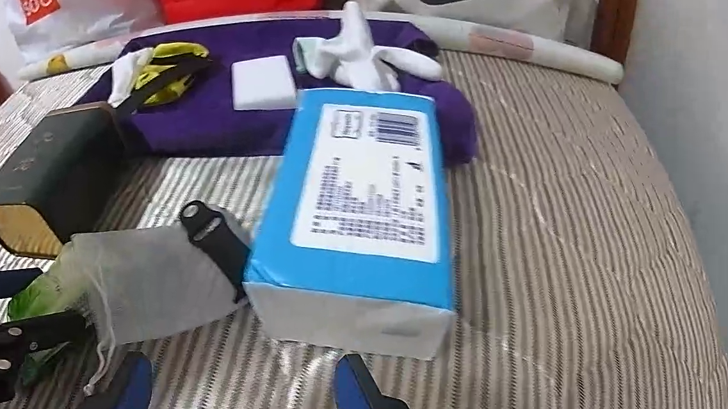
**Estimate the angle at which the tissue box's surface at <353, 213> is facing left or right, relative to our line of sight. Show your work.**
Normal (right, down, forward): x=0.04, y=-0.68, z=-0.73
Result: Right by 2°.

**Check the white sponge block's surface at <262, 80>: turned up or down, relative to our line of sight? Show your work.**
Normal (right, down, forward): x=0.07, y=-0.67, z=-0.74
Result: Up.

